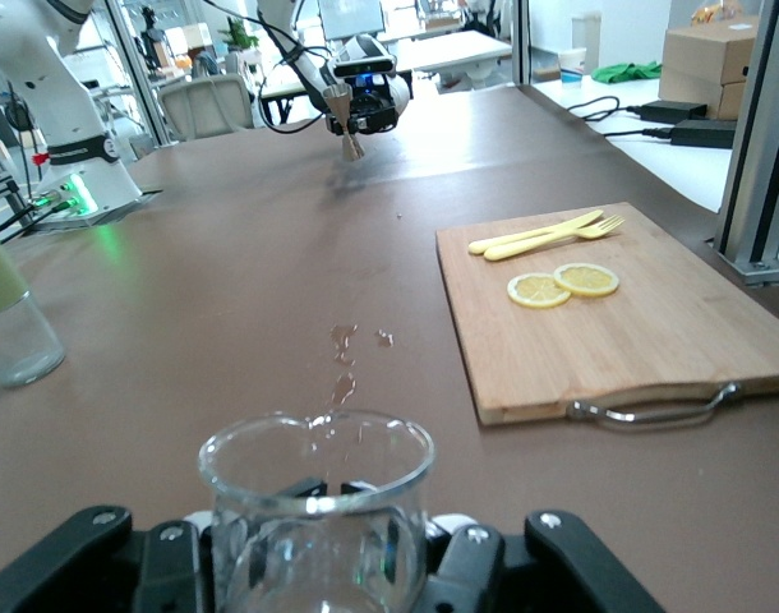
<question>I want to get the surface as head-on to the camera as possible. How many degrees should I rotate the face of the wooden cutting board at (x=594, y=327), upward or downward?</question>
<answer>turn it down by 55 degrees</answer>
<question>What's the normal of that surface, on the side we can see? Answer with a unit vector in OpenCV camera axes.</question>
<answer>(-0.14, -0.84, -0.53)</answer>
